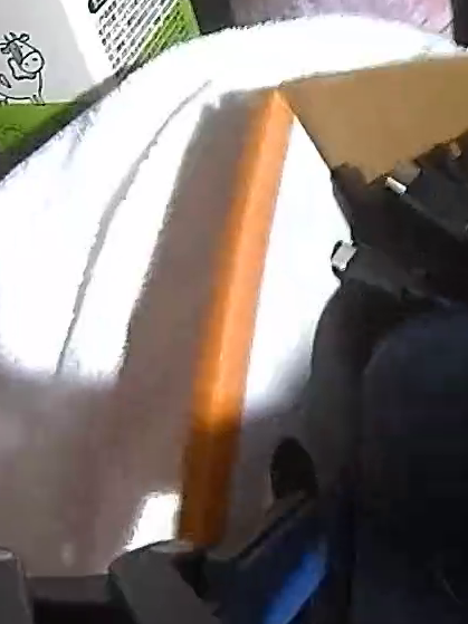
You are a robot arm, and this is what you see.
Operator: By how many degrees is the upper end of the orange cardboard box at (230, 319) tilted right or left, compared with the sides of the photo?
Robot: right by 10 deg
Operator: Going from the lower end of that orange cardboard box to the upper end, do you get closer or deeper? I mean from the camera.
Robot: deeper
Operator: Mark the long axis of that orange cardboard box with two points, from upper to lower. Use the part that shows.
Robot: (276, 92) and (199, 547)
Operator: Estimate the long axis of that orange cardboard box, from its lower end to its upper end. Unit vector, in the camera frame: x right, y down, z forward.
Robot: (0.15, -0.87, 0.47)
